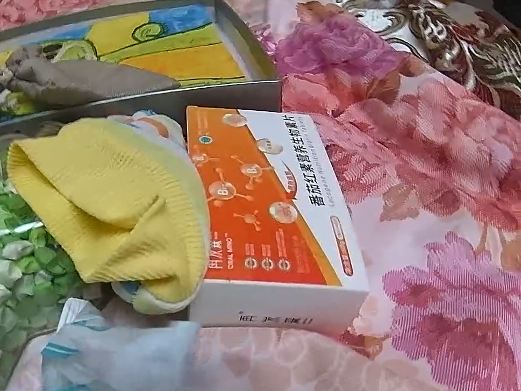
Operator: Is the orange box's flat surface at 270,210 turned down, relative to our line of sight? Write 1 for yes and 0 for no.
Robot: 0
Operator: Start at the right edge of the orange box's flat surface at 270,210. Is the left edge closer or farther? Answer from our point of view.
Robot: Closer.
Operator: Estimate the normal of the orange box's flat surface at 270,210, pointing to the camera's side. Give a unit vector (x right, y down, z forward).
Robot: (0.16, -0.72, -0.67)
